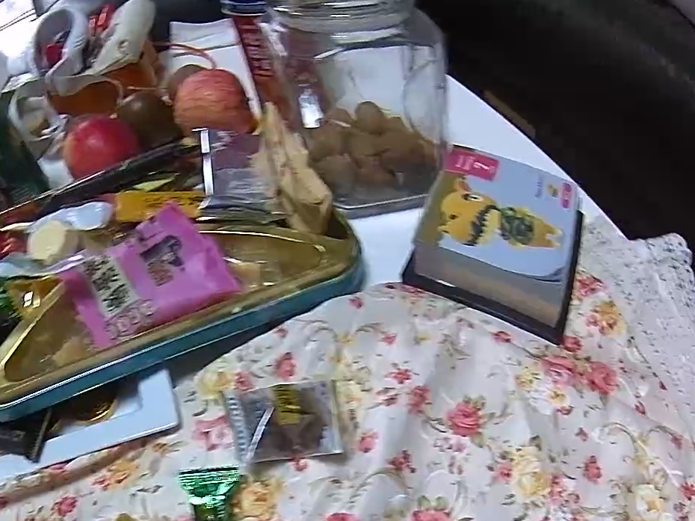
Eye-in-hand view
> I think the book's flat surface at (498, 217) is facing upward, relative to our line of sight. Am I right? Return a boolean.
True
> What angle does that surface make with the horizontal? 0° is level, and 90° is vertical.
2 degrees.
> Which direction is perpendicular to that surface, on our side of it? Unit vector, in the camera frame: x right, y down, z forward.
(-0.07, -0.71, -0.70)
